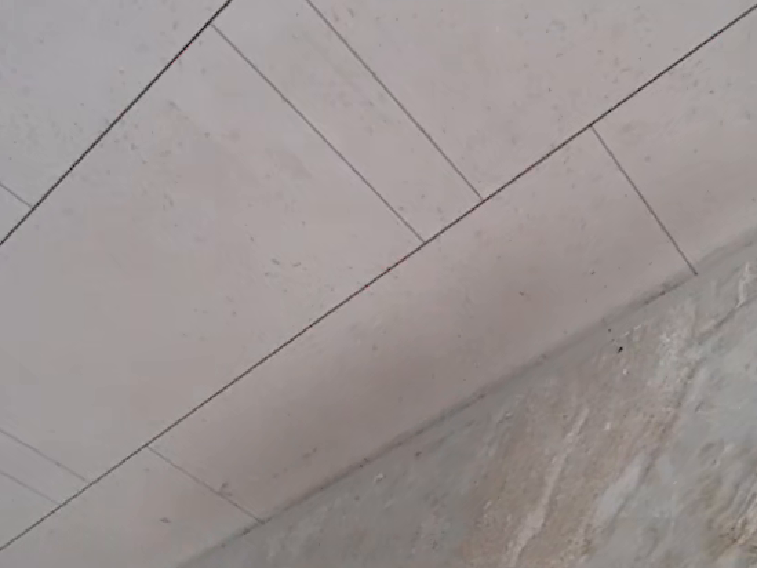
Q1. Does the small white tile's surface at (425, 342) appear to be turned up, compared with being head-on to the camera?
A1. no

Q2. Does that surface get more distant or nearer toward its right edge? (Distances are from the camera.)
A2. nearer

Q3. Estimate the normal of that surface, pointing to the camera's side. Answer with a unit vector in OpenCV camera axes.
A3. [-0.17, 0.63, -0.76]

